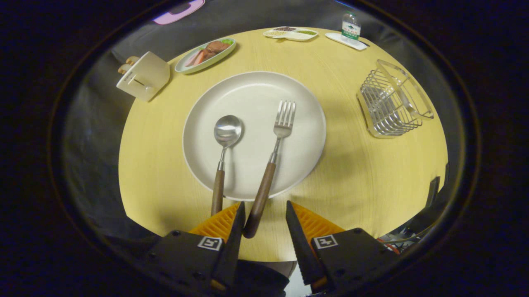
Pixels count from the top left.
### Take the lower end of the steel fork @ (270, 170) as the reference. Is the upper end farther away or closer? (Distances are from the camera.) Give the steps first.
Ends: upper (290, 101); lower (248, 238)
Axis, lower to upper (right, down, forward): (0.26, -0.87, 0.42)
Result: farther away

